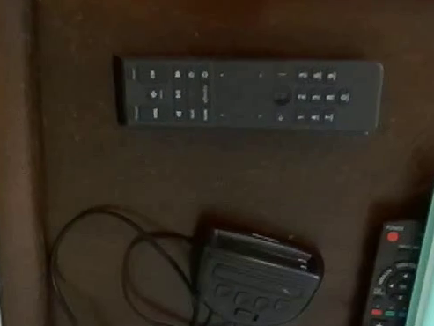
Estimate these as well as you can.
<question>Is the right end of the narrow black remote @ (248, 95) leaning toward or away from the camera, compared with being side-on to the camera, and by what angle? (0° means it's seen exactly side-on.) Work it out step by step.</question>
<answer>Ends: right (379, 97); left (118, 93)
Axis, left to right (right, down, forward): (1.00, 0.02, -0.06)
Result: 1° toward the camera.</answer>
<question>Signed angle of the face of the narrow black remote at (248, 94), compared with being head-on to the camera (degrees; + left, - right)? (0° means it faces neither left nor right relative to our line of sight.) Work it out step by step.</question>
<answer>Normal (right, down, forward): (-0.06, 0.25, -0.97)
Result: 1</answer>
